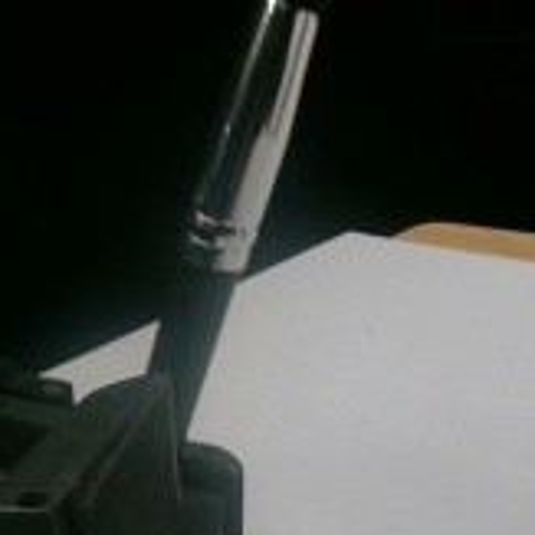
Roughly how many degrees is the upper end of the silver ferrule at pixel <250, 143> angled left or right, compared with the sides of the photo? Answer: Right by 18 degrees.
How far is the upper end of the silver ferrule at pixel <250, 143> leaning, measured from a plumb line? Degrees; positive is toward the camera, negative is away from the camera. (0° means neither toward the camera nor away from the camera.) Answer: 2
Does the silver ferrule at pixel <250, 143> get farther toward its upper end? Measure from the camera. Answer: No.
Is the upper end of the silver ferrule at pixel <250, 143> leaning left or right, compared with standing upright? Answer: Right.
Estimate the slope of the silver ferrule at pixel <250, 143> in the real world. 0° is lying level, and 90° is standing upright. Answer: 58 degrees.
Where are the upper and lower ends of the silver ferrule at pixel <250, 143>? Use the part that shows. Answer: <297, 4> and <208, 271>
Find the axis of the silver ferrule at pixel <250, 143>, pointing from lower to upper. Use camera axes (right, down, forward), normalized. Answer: (0.34, -0.89, -0.30)
